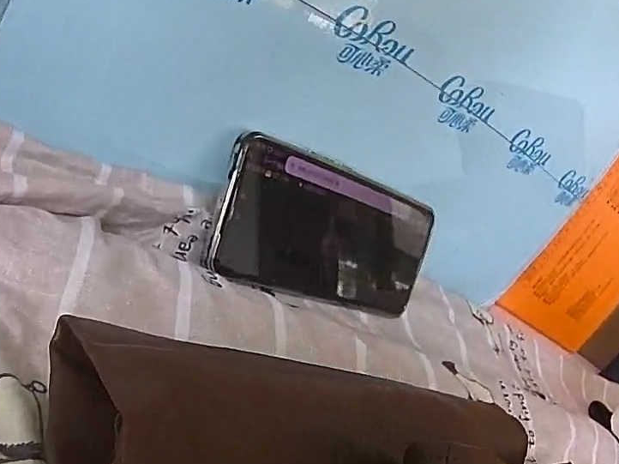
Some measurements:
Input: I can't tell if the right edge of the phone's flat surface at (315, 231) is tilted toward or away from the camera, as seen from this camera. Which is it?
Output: away from the camera
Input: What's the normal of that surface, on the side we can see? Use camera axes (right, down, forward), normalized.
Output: [0.65, 0.17, -0.74]
